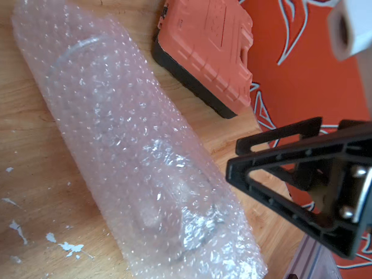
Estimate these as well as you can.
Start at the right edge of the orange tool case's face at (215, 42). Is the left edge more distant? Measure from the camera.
no
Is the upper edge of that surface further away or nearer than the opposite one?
further away
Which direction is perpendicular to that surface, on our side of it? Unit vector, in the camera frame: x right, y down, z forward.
(0.62, -0.38, -0.68)
